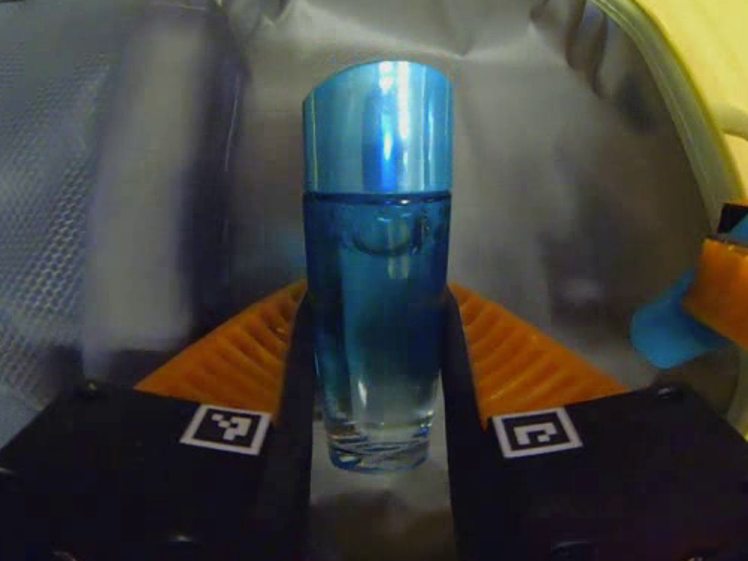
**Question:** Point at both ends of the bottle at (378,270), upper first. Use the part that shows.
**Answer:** (379,61) and (377,474)

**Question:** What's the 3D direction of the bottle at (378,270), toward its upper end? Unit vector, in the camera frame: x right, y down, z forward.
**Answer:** [0.00, -0.93, -0.36]

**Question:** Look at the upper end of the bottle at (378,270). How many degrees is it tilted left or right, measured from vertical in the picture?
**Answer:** 0°

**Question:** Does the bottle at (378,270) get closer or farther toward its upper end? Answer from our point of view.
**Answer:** Closer

